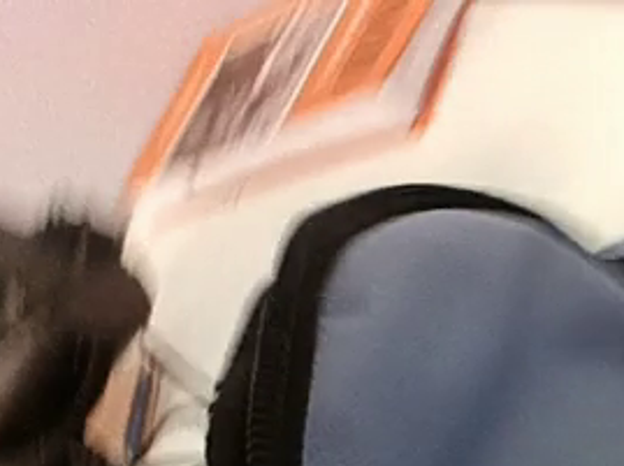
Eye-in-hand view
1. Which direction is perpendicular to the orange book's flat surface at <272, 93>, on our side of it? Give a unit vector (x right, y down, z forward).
(-0.64, -0.55, -0.54)
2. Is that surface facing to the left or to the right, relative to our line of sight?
left
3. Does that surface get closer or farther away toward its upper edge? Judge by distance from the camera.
farther away
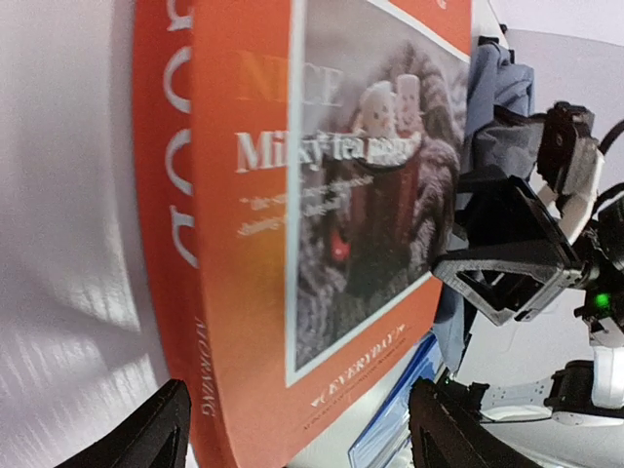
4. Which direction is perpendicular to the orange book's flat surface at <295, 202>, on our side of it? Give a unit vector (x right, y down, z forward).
(0.75, 0.25, -0.61)
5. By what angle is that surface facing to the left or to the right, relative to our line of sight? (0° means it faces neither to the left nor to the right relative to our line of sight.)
47 deg right
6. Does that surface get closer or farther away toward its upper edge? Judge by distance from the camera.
closer
